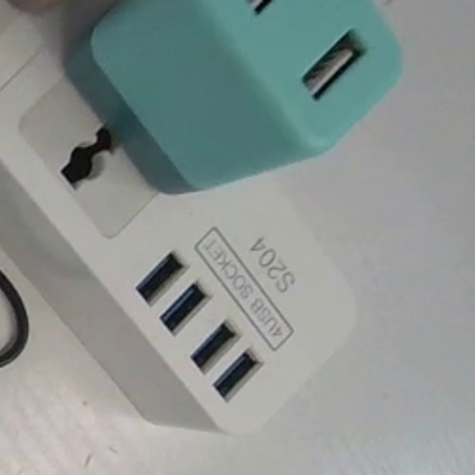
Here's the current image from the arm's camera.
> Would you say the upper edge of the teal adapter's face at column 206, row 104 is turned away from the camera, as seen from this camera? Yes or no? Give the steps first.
Normal (right, down, forward): (-0.55, 0.64, -0.54)
Result: No
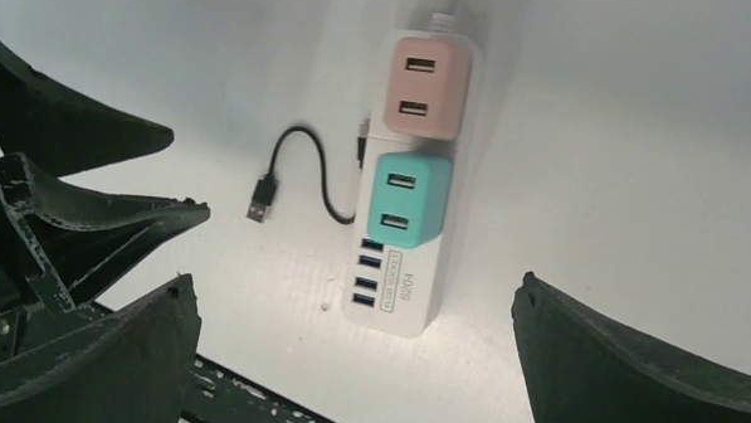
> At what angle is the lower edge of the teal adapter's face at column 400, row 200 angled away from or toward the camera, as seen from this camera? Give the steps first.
Normal (right, down, forward): (-0.35, 0.09, -0.93)
Result: Away from the camera by 4°
